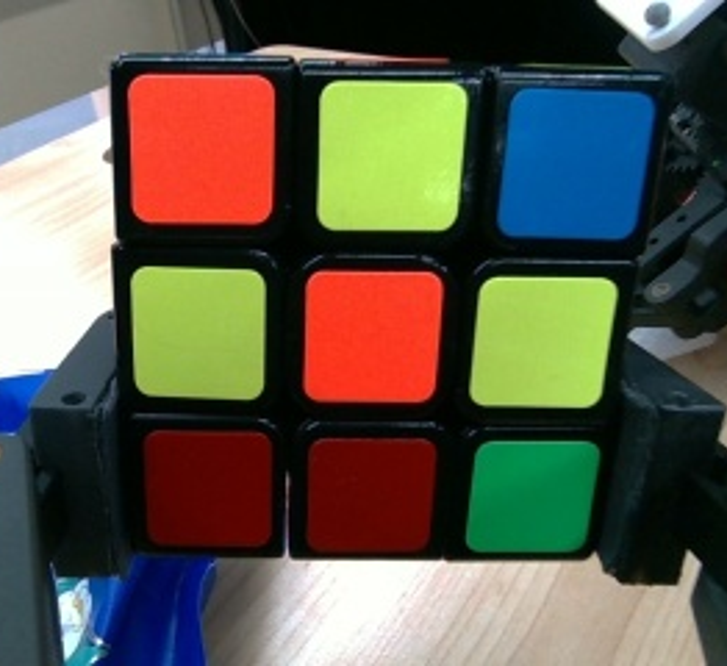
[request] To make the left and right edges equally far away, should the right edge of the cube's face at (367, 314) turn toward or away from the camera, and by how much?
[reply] Turn it 6 degrees toward the camera.
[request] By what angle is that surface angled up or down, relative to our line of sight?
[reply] 14 degrees down.
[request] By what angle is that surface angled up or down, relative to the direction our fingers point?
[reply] 2 degrees up.
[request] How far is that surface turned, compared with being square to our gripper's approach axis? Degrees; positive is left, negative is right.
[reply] 2
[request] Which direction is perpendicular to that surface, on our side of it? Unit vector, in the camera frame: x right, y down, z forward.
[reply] x=0.09, y=0.27, z=-0.96
